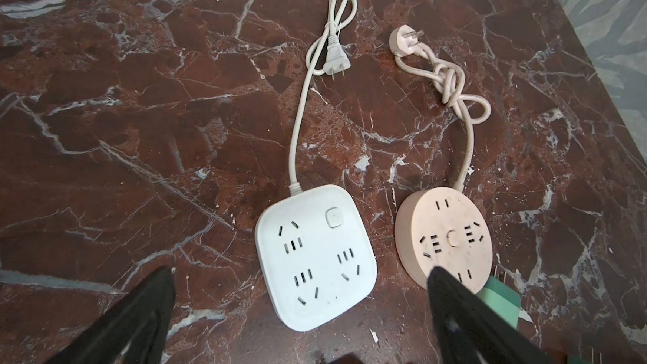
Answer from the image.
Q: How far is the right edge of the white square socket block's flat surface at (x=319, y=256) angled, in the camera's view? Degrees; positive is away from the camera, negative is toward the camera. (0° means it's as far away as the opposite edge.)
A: 19
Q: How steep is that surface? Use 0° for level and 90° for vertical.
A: 0 degrees
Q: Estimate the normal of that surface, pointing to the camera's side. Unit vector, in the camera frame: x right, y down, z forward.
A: x=0.34, y=-0.18, z=-0.92
